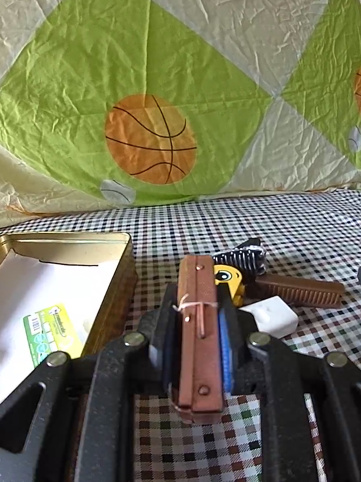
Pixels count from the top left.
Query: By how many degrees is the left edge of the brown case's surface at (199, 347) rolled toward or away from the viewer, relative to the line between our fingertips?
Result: toward by 1°
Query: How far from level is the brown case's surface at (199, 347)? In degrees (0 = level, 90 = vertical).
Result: 12°
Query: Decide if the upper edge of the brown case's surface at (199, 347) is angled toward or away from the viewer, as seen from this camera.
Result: away
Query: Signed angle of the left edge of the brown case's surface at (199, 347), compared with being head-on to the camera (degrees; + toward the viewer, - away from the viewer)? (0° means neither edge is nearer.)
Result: 3
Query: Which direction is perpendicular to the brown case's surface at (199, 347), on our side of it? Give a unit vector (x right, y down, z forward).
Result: x=0.00, y=-0.76, z=-0.65
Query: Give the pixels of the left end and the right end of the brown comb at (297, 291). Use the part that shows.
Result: (251, 282) and (343, 298)
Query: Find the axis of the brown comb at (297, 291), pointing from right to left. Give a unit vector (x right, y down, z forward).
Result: x=-0.92, y=-0.18, z=0.34
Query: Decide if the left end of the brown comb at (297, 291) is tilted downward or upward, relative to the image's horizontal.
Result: up
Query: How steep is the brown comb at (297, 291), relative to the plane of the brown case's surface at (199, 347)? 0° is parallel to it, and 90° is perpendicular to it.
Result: 4°
